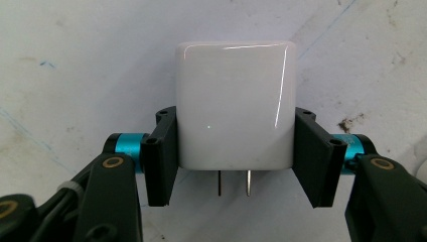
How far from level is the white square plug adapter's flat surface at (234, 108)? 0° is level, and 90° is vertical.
2°
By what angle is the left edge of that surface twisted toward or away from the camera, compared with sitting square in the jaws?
away by 3°
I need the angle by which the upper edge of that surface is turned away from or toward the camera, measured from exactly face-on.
toward by 4°
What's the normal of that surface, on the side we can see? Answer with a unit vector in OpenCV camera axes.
[-0.05, 0.13, -0.99]
